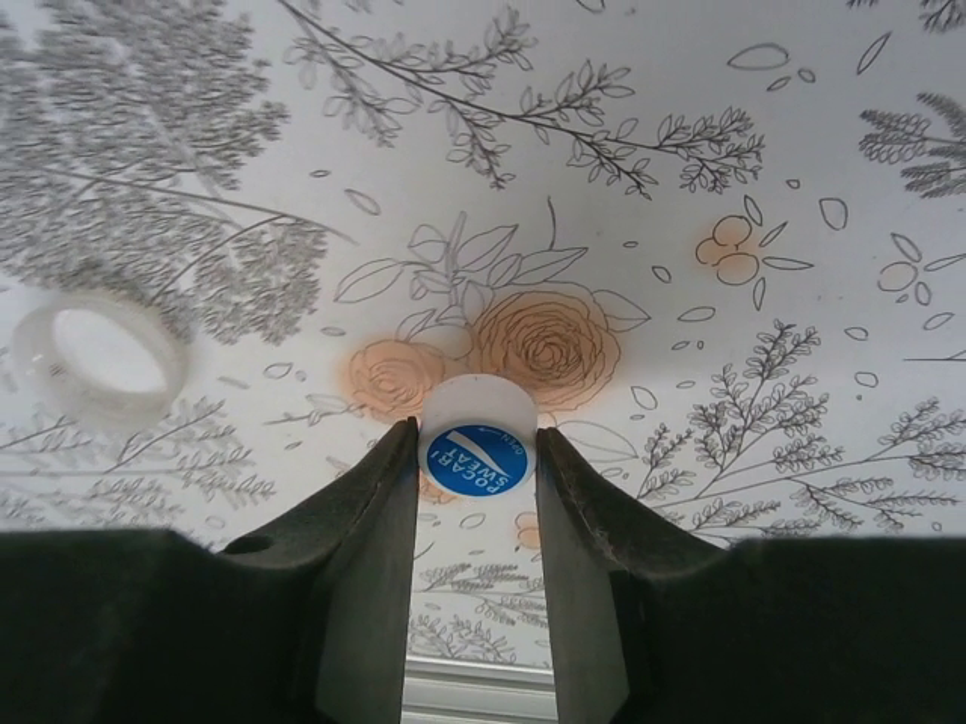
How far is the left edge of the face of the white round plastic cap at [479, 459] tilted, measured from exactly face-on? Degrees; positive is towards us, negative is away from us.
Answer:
1
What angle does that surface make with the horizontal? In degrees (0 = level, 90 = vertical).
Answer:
6°
